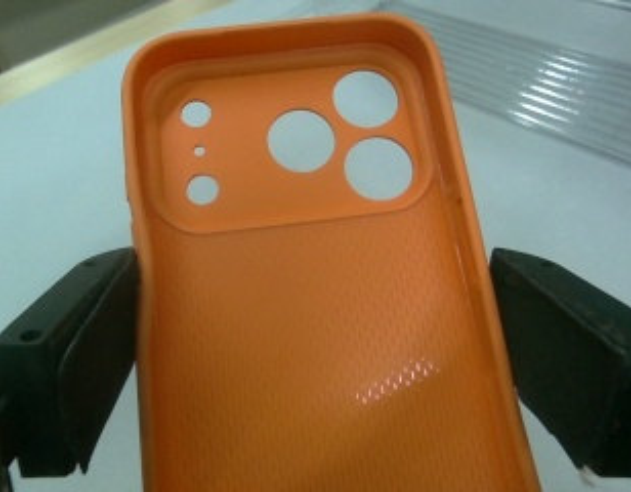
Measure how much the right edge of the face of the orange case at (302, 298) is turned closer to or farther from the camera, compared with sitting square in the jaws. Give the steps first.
Normal (right, down, forward): [0.08, -0.22, -0.97]
Line between the fingertips: [0.99, 0.00, 0.10]
Result: 1 degree closer to the camera.

